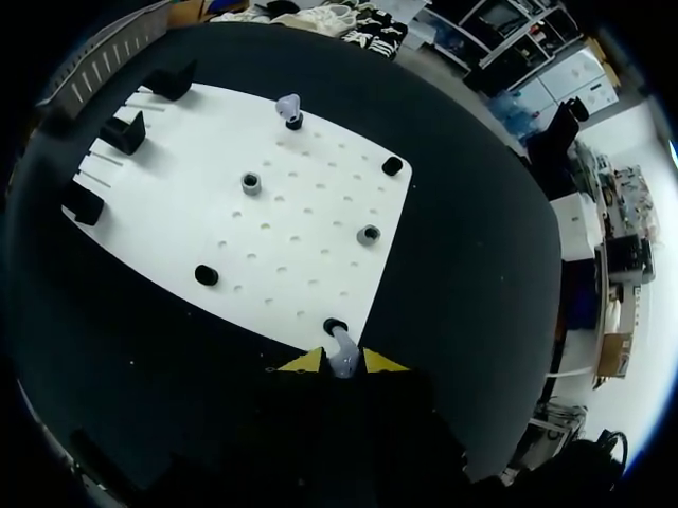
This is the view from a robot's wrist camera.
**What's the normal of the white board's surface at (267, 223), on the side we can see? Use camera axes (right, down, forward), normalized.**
[0.27, -0.16, -0.95]

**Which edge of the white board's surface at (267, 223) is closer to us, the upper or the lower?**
The lower edge.

